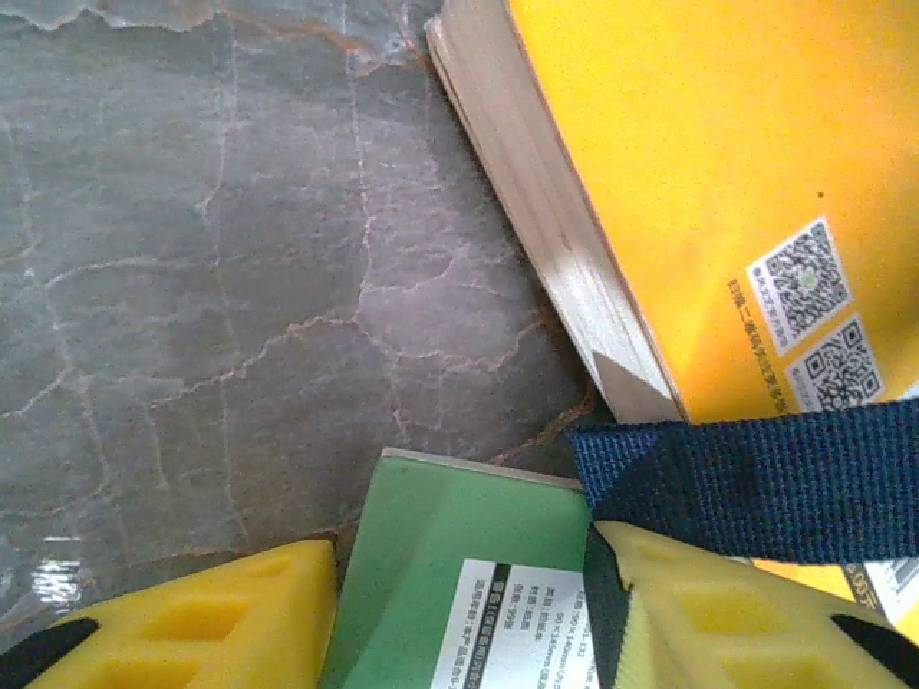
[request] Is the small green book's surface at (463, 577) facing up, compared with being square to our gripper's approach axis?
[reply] yes
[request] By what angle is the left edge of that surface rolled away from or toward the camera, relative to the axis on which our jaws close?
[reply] 15 degrees toward
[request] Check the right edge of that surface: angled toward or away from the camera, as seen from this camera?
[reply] away
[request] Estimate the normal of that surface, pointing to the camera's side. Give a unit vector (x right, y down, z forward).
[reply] (0.25, 0.02, -0.97)
